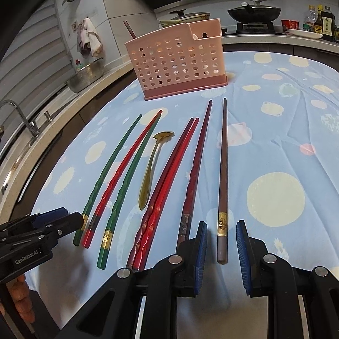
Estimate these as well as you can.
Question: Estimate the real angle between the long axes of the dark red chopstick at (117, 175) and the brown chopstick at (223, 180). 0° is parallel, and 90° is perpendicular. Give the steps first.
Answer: Ends: lower (85, 247); upper (161, 110)
Axis, upper to lower (right, down, forward): (-0.35, 0.77, -0.53)
Other ends: upper (225, 98); lower (221, 263)
Other axis, lower to upper: (0.20, -0.76, 0.61)
Result: 10 degrees

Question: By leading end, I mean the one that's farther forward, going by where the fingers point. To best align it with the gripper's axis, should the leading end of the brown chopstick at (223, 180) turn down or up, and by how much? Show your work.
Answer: Ends: upper (225, 98); lower (221, 263)
Axis, lower to upper (right, down, forward): (0.20, -0.76, 0.61)
Fingers: (0.29, -0.17, 0.94)
Result: Turn it down by 40 degrees

